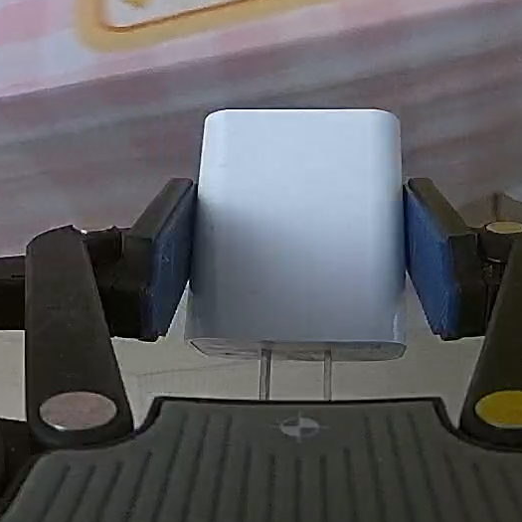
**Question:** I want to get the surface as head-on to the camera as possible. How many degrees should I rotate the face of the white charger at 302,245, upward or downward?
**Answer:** Turn it down by 14 deg

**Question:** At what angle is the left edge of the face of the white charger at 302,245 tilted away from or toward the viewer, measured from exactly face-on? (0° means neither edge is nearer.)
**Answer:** Away by 5 deg

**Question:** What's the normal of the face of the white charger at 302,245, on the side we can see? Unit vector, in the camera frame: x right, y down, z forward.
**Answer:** (-0.14, -0.21, -0.97)

